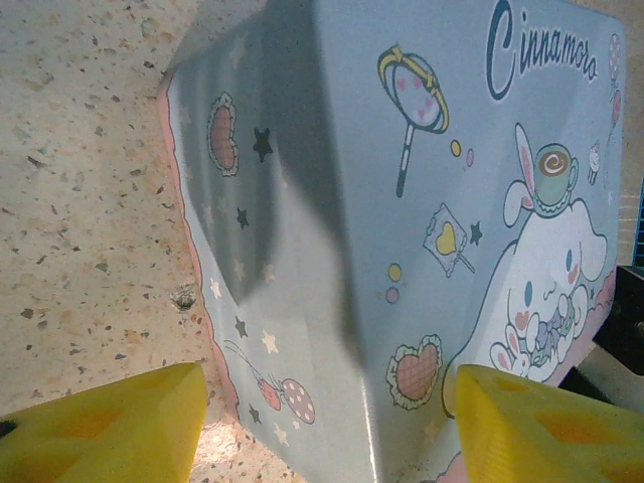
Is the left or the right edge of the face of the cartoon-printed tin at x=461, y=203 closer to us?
Left
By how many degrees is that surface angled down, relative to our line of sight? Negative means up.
4
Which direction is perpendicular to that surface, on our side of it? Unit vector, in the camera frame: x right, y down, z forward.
x=0.65, y=0.10, z=-0.76
